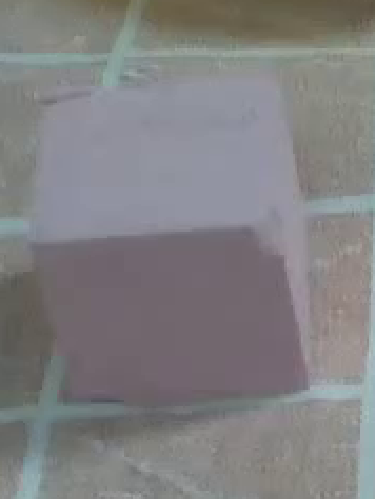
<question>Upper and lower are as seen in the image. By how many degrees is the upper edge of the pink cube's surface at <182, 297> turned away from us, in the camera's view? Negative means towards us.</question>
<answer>-46</answer>
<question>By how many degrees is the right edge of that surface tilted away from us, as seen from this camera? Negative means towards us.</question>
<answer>-7</answer>
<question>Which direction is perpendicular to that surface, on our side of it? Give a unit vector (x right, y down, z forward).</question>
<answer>[-0.08, 0.70, -0.71]</answer>
